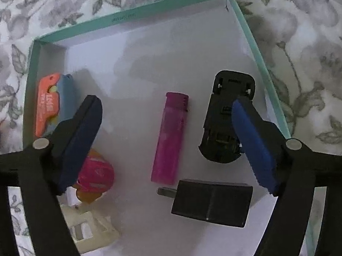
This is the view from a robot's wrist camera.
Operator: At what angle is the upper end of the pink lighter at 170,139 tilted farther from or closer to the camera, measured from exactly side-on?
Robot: farther from the camera by 4°
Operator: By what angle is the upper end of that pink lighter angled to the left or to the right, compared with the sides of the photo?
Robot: to the right by 11°
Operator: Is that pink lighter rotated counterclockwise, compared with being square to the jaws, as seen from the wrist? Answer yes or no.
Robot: no
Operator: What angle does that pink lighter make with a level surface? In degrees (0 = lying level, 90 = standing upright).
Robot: 2°
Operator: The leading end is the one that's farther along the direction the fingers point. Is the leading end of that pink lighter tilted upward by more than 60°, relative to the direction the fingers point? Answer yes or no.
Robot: no
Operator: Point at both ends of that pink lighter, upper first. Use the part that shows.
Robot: 179,92 and 161,185
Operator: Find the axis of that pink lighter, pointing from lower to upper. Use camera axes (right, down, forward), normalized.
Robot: [0.18, -0.98, 0.12]
